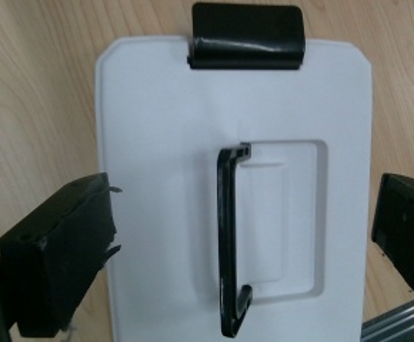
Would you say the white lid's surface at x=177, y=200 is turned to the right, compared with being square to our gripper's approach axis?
Yes.

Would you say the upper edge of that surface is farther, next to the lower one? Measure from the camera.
No.

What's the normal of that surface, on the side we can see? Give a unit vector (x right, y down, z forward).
(0.15, 0.11, -0.98)

